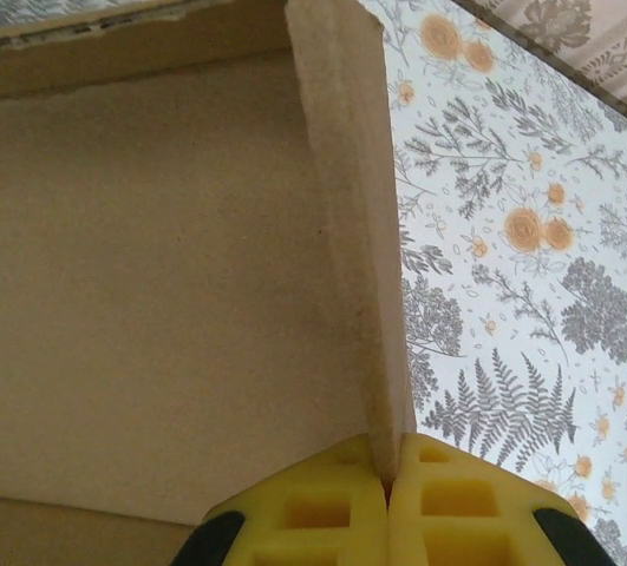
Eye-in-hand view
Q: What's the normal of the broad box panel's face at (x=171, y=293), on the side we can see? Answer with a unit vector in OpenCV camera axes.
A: x=-0.37, y=0.19, z=-0.91
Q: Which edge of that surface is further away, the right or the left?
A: Left.
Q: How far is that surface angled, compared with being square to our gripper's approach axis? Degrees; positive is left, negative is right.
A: 14
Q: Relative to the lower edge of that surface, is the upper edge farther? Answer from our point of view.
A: No.
